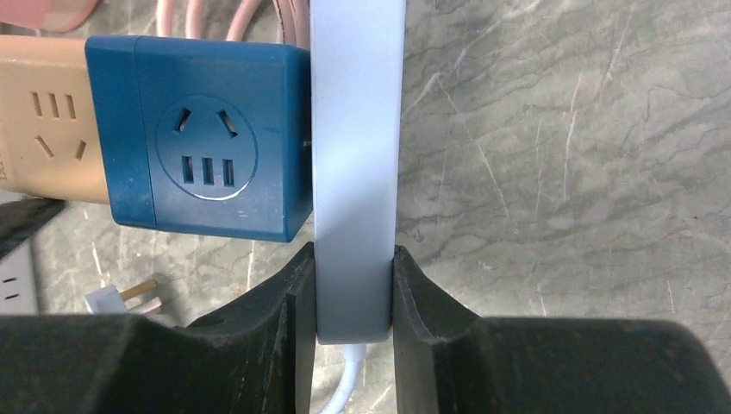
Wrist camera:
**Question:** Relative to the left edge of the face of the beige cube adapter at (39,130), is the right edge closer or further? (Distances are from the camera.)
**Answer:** Closer

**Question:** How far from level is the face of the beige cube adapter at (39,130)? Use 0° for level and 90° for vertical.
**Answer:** 15°

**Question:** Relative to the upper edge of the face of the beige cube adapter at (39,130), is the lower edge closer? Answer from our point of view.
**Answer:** No

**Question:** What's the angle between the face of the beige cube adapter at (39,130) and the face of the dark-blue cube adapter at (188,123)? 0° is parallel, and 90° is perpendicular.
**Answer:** 3°

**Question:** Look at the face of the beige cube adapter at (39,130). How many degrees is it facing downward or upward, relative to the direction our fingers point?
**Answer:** 32° upward

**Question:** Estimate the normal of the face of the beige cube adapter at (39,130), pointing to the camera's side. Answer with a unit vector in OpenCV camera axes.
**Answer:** [-0.17, 0.31, -0.94]

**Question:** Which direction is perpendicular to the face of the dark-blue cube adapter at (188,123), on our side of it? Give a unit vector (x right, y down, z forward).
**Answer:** [-0.12, 0.30, -0.95]

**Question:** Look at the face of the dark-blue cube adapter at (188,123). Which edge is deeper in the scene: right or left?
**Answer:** The left edge

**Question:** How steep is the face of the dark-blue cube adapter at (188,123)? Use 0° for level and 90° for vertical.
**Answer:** 17°

